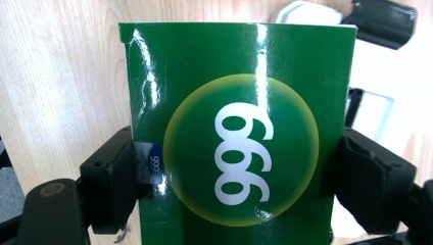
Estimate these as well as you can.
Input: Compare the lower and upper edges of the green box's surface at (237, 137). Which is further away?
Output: lower
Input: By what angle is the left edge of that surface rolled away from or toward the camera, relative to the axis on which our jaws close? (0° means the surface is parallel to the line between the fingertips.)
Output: 1 degree toward
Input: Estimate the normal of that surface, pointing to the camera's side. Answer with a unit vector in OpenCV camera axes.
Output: x=0.03, y=0.23, z=-0.97
